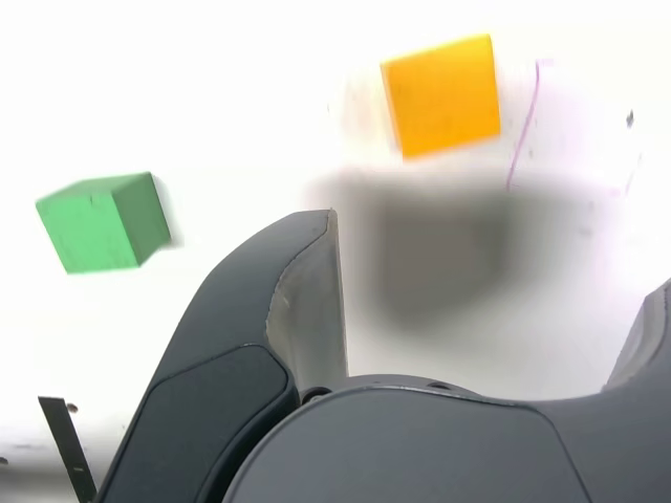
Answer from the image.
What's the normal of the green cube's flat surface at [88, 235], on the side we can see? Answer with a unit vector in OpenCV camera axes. [0.00, 0.42, -0.91]
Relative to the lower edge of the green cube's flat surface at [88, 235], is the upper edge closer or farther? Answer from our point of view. closer
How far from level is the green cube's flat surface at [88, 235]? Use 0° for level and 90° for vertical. 2 degrees
